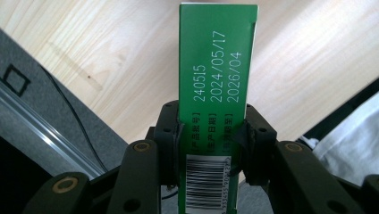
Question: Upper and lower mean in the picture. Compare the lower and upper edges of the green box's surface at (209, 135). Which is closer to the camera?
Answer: The upper edge

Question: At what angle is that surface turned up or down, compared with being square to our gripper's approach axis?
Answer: Up by 4°

